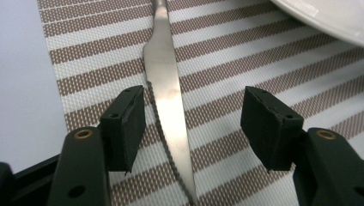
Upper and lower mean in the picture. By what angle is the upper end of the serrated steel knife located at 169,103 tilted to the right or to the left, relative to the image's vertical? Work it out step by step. Ends: upper 150,0; lower 188,205
Result: to the left by 11 deg
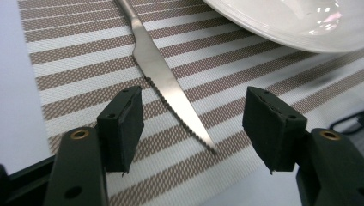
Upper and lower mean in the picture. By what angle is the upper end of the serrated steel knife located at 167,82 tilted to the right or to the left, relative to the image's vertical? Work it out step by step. Ends: upper 117,0; lower 211,155
Result: to the left by 31 deg
